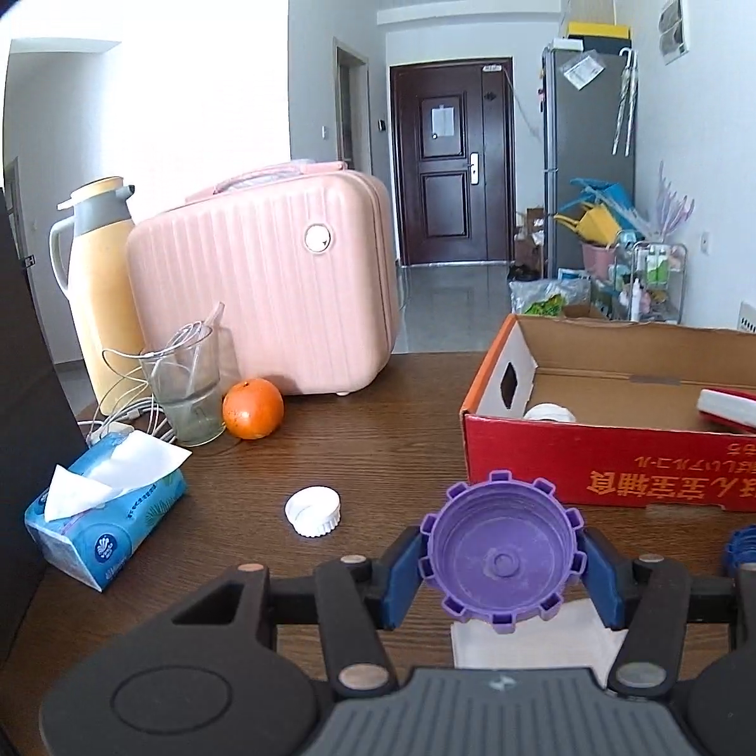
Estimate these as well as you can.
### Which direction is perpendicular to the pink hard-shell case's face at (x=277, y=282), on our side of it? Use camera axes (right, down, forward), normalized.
[-0.18, 0.43, -0.88]

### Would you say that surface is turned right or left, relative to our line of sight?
Left

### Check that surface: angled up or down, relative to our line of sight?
Down

